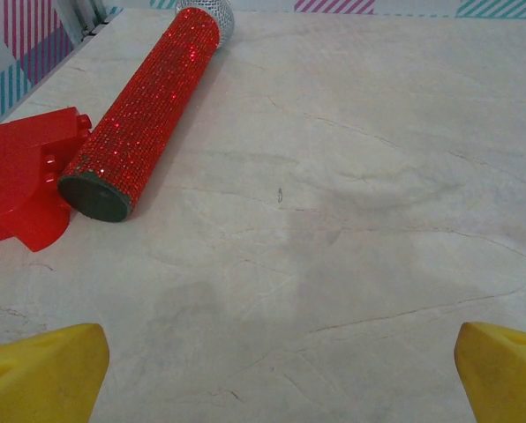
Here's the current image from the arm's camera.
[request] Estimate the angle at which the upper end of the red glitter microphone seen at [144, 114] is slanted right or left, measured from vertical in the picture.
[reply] Right by 30 degrees.
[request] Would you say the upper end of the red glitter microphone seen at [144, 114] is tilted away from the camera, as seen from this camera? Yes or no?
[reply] Yes.
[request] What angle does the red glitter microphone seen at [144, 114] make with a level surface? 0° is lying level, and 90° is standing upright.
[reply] 3 degrees.
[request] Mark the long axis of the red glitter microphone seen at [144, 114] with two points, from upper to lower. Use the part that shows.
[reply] [205, 10] and [85, 215]
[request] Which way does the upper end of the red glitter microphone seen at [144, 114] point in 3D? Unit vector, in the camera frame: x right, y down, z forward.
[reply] (0.17, -0.80, 0.57)
